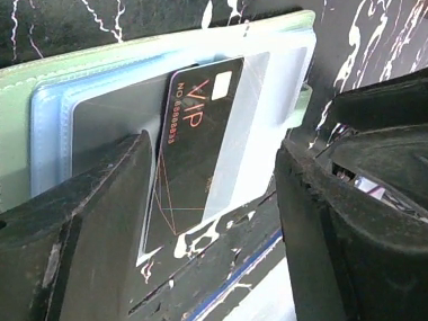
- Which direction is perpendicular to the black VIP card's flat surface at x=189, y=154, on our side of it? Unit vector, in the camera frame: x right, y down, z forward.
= [0.69, 0.53, -0.48]
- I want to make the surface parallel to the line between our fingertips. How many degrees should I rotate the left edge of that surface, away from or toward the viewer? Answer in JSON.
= {"turn": "away", "degrees": 45}
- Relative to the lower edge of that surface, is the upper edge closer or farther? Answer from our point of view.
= Closer.
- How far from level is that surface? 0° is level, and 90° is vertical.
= 4°.
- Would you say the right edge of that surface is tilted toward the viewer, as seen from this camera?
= No.
